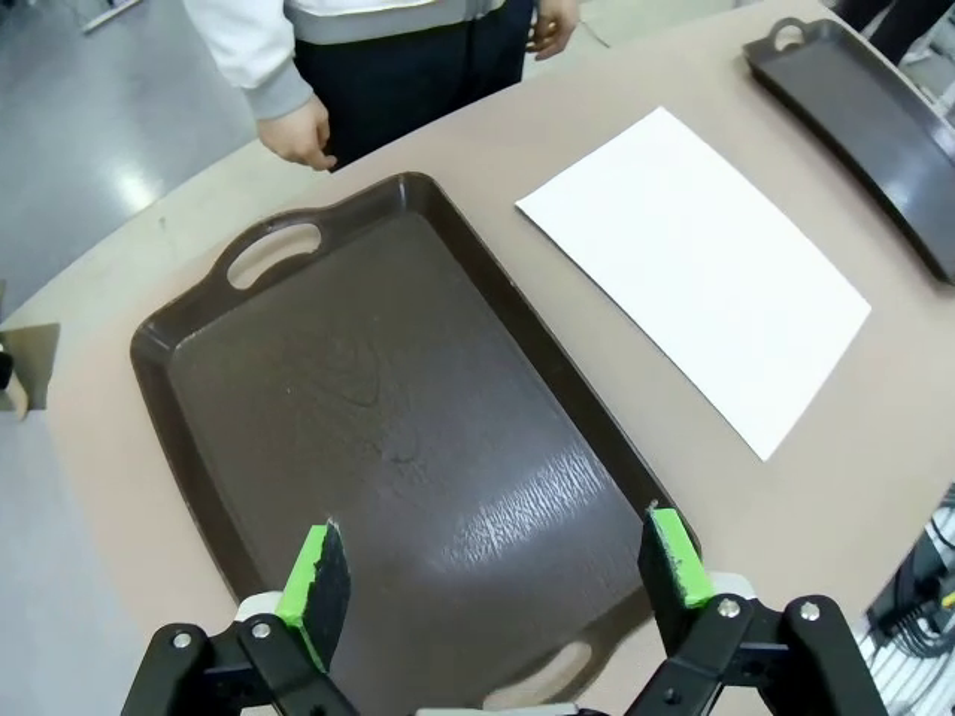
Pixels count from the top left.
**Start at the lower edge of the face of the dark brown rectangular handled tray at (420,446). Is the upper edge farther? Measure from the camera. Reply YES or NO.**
YES

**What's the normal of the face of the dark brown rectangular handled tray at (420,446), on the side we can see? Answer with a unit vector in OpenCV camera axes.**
x=0.03, y=-0.33, z=-0.94

